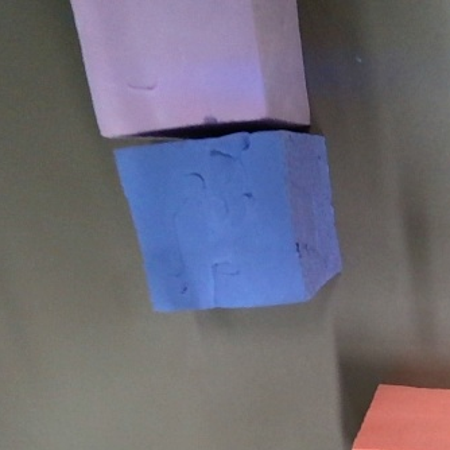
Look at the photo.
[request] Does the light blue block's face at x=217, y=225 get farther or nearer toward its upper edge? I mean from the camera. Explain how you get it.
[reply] Normal (right, down, forward): x=-0.40, y=0.14, z=-0.90
Result: nearer
